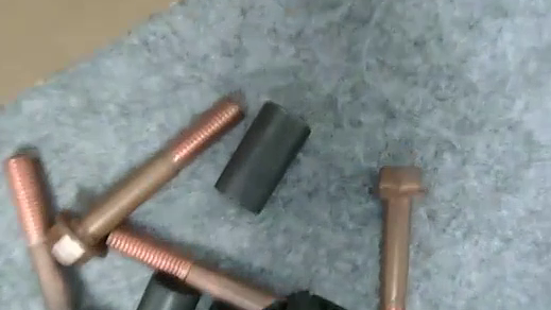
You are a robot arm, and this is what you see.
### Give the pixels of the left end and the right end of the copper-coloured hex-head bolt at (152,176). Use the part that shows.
(55,258) and (239,102)

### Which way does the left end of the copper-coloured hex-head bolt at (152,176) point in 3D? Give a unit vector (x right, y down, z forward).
[-0.75, 0.66, -0.10]

